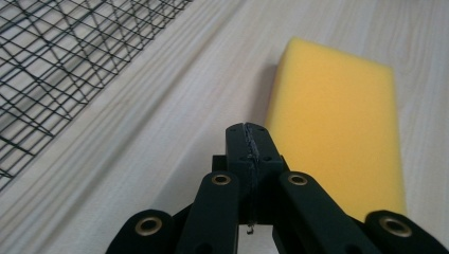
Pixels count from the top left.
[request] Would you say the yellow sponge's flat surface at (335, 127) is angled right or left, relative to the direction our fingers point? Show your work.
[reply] Normal (right, down, forward): x=0.11, y=-0.43, z=-0.90
Fingers: x=0.00, y=-0.32, z=0.95
Result: right
